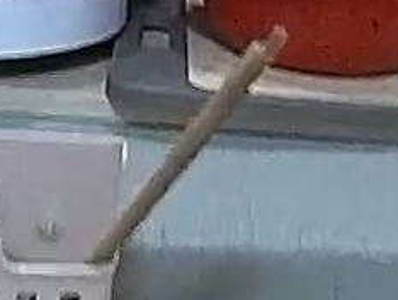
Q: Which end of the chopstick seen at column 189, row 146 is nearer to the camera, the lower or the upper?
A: The upper end
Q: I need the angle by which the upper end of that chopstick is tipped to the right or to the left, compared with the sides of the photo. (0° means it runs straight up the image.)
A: To the right by 38 deg
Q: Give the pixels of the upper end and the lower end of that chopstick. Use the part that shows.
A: column 282, row 26 and column 93, row 264
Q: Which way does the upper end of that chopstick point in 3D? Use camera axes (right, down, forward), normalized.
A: (0.51, -0.63, -0.59)
